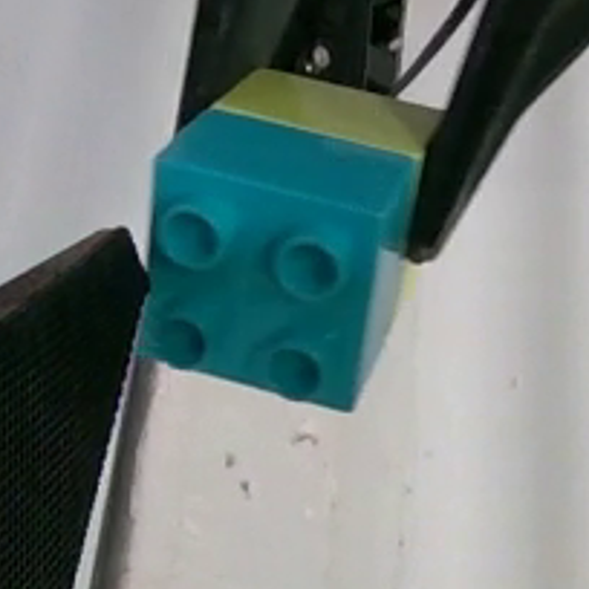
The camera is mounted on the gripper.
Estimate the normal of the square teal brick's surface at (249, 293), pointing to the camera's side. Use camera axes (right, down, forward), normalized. [-0.20, 0.37, -0.91]
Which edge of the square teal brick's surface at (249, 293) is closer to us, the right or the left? The right edge
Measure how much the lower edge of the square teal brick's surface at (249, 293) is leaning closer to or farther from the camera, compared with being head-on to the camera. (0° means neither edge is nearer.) 22 deg farther from the camera
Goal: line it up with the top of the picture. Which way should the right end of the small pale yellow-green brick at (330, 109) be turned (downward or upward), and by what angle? Turn it 13 deg upward
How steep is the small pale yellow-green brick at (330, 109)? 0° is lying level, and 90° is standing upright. 43 deg
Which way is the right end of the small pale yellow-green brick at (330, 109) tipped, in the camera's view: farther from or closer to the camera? Closer to the camera
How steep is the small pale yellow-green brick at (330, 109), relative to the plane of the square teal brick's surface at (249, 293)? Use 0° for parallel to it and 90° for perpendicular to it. 2 deg
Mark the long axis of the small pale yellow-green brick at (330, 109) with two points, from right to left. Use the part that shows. (434, 133) and (224, 84)
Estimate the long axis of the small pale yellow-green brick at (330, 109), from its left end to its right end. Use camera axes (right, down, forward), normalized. [0.96, 0.24, -0.16]
